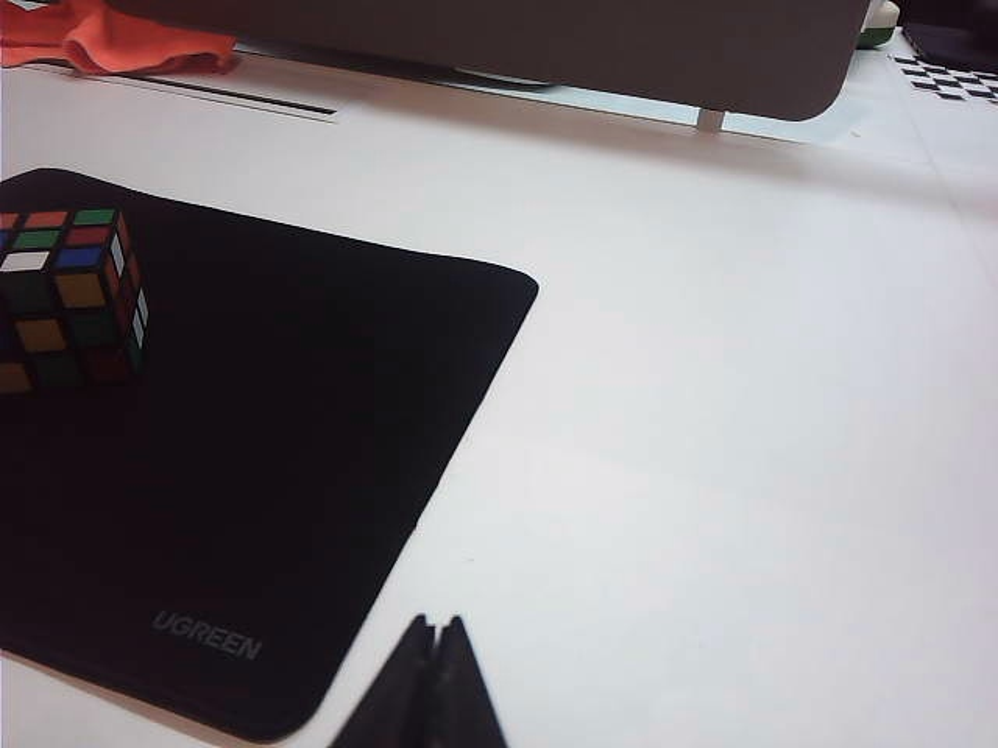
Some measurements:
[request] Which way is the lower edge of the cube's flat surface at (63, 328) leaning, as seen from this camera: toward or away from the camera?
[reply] away from the camera
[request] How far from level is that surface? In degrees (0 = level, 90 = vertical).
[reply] 89 degrees
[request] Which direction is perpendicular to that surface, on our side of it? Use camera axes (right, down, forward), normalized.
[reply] x=0.28, y=0.61, z=-0.74
